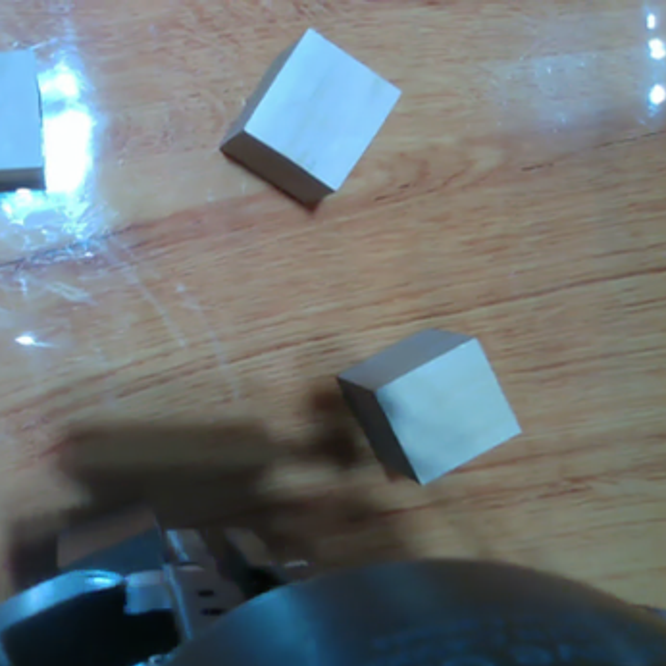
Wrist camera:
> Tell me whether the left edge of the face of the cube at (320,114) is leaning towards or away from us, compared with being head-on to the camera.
Towards.
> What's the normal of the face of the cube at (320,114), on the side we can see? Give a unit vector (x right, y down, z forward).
[0.32, 0.07, -0.94]
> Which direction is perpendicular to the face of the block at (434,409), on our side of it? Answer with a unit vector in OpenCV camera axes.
[0.27, 0.10, -0.96]
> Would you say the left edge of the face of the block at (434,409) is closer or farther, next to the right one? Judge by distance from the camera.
Closer.
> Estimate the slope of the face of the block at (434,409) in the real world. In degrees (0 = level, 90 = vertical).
3 deg.
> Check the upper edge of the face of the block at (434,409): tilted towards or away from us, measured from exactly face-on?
Towards.
